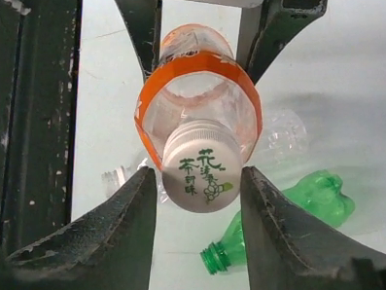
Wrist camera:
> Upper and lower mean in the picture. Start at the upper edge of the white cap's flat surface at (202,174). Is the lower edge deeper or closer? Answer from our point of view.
Deeper
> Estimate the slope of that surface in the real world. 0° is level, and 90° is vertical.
32 deg
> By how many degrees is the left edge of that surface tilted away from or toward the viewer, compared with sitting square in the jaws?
Toward by 5 deg
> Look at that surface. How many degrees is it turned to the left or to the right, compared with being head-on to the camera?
Right by 6 deg
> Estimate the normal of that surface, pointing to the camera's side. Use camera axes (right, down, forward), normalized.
(0.07, 0.31, -0.95)
